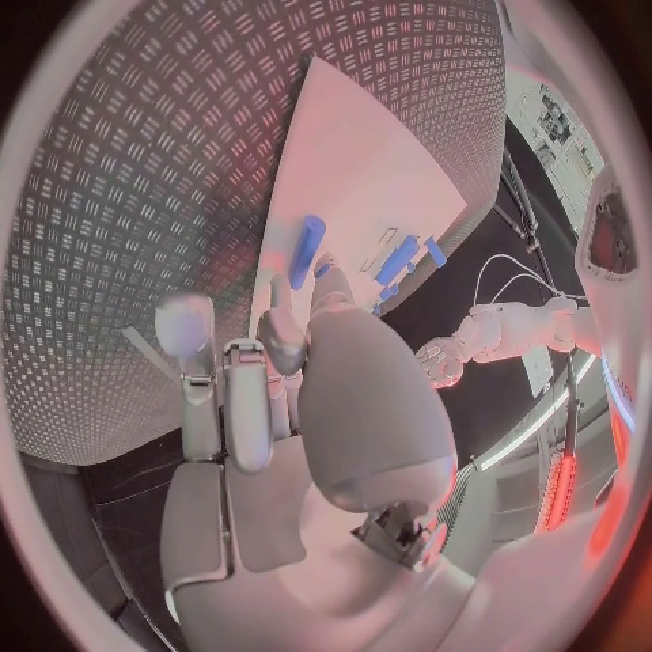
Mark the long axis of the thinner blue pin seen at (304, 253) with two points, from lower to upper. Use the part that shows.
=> (292, 288) and (317, 217)
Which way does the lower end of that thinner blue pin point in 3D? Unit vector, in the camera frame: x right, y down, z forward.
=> [-0.39, 0.47, 0.79]
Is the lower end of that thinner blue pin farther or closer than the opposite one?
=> farther
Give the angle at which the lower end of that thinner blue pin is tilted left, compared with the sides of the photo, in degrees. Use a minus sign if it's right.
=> 20
